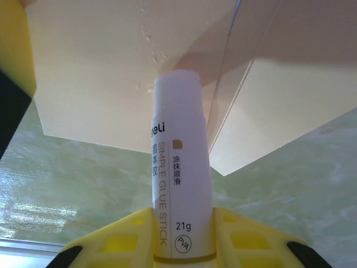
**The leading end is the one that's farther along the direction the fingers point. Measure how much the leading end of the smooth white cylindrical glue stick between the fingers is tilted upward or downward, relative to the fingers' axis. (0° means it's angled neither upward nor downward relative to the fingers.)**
47 degrees upward.

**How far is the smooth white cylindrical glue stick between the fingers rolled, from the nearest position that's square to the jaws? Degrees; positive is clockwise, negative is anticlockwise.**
-2

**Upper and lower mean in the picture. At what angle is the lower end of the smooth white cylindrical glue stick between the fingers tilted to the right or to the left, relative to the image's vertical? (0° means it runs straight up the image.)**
3 degrees to the right.

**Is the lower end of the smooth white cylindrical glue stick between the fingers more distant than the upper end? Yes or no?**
No.

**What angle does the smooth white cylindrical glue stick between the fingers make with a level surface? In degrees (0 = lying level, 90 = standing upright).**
61 degrees.

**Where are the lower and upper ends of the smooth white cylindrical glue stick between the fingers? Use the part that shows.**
x=184, y=262 and x=174, y=70

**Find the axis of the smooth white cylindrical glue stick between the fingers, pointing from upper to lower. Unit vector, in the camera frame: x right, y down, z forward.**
(0.05, 0.95, -0.31)

